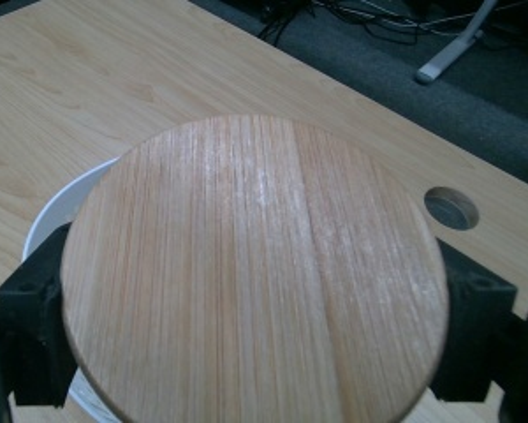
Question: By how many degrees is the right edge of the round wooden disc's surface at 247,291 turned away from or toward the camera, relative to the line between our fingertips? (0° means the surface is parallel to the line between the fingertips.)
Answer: Toward by 1 degree.

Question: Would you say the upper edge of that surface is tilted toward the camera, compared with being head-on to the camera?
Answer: No.

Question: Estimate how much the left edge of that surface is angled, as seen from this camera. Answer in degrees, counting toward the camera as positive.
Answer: 6

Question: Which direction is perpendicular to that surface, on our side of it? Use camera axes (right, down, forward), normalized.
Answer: [0.13, -0.54, -0.83]

